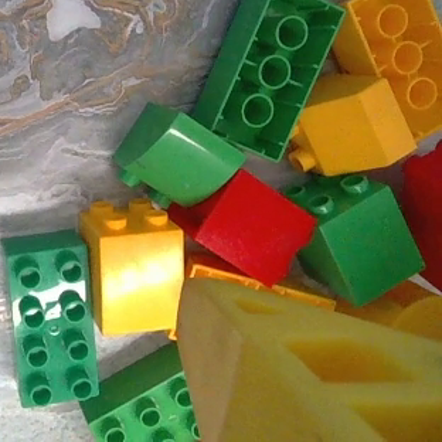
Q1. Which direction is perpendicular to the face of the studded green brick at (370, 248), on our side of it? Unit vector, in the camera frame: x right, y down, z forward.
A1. [0.44, 0.29, -0.85]

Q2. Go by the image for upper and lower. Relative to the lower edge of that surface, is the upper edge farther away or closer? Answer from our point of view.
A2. closer

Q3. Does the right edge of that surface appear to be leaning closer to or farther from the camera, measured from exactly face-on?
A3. farther

